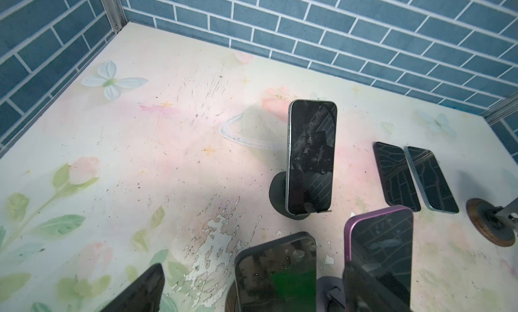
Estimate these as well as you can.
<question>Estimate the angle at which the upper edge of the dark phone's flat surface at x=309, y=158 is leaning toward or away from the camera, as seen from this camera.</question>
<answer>Toward by 7 degrees.</answer>
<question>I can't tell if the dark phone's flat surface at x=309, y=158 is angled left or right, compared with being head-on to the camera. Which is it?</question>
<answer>Right.</answer>
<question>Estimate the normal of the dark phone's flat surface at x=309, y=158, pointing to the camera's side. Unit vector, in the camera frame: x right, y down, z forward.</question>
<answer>(0.27, 0.09, -0.96)</answer>
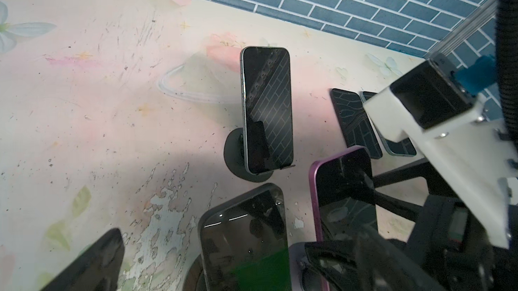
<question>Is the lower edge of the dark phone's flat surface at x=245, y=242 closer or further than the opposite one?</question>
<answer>Further.</answer>
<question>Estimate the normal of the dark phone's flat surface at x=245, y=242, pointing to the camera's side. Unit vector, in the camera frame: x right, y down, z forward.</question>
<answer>(0.53, 0.15, -0.83)</answer>
